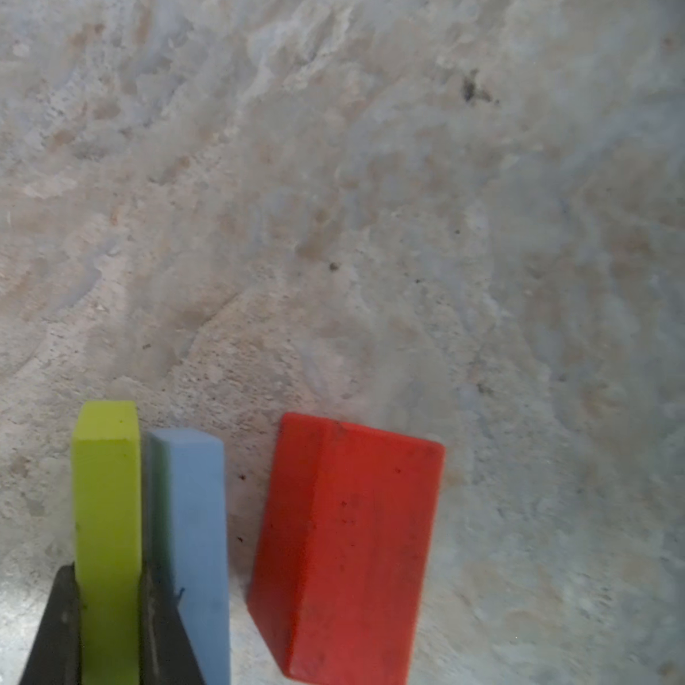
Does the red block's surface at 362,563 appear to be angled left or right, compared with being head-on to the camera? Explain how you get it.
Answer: Normal (right, down, forward): (0.48, -0.10, -0.87)
Result: right
